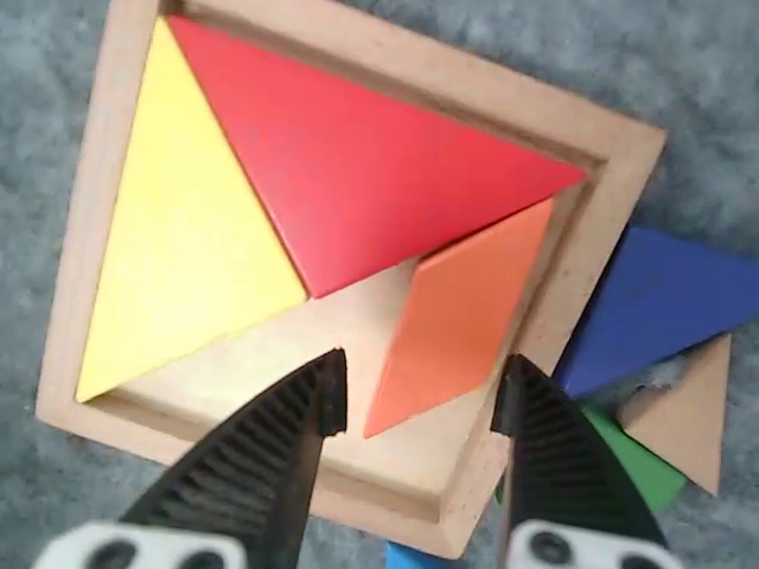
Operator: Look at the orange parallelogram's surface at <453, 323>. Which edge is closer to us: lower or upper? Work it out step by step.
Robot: Normal (right, down, forward): [-0.05, 0.29, -0.96]
Result: upper
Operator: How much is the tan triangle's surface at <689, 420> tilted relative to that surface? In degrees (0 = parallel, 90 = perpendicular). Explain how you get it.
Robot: Normal (right, down, forward): [-0.06, 0.32, -0.94]
Other normal: [-0.05, 0.29, -0.96]
Result: 2°
